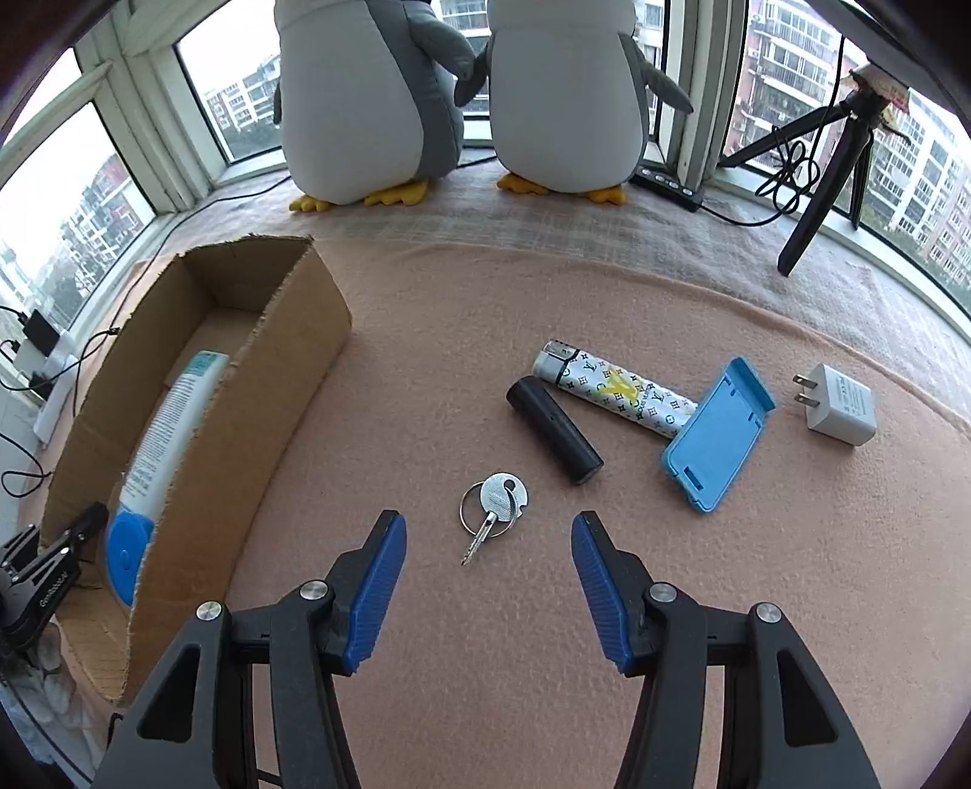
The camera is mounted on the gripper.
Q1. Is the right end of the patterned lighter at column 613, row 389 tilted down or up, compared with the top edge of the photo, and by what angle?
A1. 25 deg down

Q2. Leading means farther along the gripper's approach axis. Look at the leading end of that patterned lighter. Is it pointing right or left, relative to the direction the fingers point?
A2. left

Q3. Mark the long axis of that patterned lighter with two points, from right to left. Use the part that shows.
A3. column 689, row 426 and column 537, row 354

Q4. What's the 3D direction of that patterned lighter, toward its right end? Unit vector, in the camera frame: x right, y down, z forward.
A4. [0.85, 0.41, -0.33]

